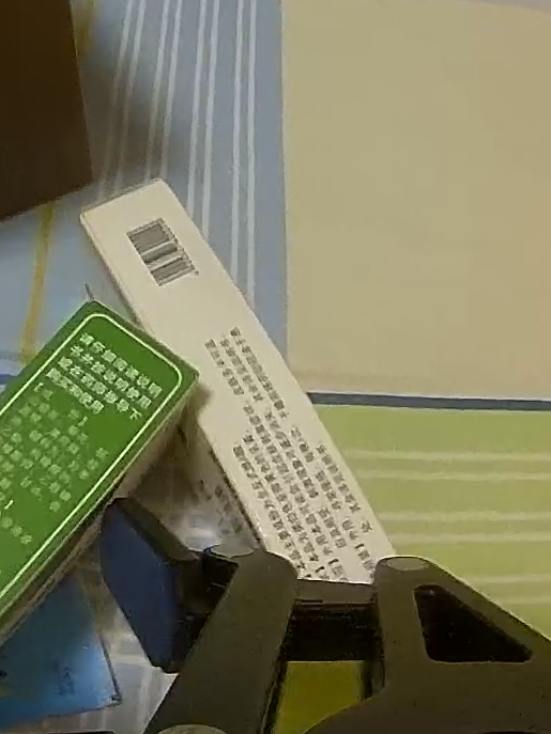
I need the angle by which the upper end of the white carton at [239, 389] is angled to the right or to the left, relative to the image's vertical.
29 degrees left

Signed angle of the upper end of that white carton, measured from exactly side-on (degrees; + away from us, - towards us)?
18

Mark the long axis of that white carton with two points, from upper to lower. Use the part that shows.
[119, 187] and [346, 595]

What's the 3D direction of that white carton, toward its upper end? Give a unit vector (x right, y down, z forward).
(-0.50, -0.82, 0.28)

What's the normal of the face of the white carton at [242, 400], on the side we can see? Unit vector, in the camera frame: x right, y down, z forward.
(0.14, -0.39, -0.91)

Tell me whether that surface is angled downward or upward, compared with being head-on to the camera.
up

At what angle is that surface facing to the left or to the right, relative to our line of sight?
6 degrees right

